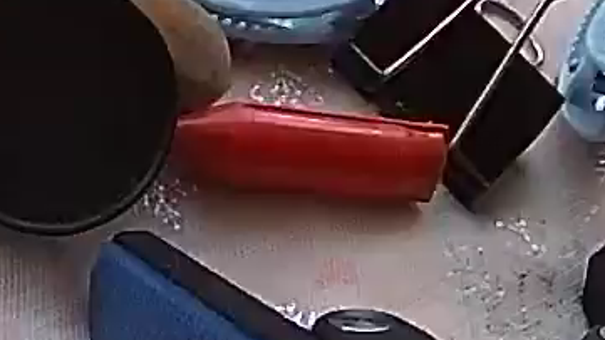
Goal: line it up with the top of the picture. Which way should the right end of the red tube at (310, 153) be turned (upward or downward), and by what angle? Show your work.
Ends: right (447, 165); left (173, 140)
Result: turn it upward by 5 degrees

